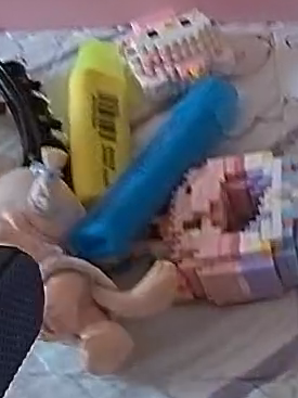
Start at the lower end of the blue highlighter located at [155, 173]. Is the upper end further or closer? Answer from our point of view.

Further

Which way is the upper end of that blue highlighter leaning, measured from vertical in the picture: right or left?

Right

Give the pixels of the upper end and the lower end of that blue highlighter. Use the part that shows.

[229, 82] and [83, 264]

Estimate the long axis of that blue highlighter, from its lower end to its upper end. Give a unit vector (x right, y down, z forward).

x=0.45, y=-0.58, z=0.68

